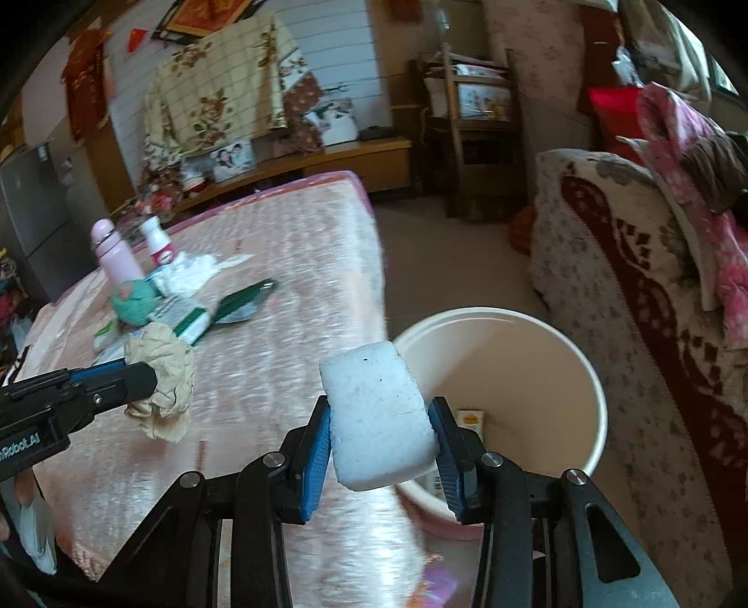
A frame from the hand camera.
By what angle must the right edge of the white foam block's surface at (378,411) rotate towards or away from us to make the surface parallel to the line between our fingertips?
turn it 8° away from us
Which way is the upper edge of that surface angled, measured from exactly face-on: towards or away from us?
away
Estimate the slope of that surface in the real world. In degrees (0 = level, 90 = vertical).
4°
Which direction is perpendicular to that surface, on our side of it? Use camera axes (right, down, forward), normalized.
x=-0.14, y=-0.72, z=-0.68
